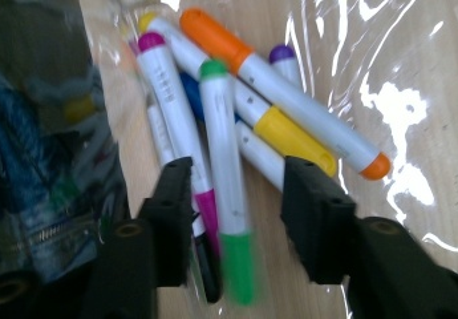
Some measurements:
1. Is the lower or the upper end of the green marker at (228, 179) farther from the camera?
lower
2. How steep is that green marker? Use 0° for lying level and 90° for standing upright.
0 degrees
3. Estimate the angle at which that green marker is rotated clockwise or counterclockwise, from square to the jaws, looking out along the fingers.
CCW by 8 degrees
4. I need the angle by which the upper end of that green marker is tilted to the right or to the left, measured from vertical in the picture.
left by 7 degrees
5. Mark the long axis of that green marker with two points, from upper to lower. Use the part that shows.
(213, 59) and (243, 305)
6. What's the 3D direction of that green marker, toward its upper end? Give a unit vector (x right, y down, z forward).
(-0.12, -0.98, -0.13)
